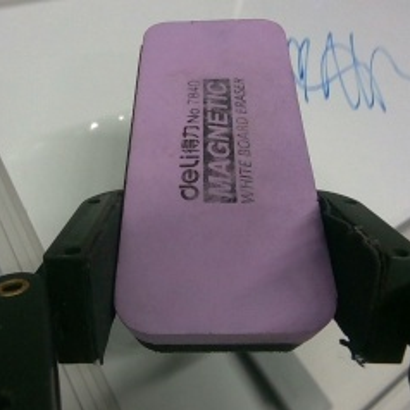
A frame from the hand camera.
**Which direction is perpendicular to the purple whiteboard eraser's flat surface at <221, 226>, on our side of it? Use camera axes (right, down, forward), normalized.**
(0.07, -0.44, -0.89)

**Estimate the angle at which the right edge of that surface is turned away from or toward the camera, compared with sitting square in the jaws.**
1° away from the camera.

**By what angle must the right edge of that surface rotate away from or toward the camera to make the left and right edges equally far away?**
Turn it 7° toward the camera.

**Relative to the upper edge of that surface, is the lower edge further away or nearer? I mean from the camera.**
Nearer.

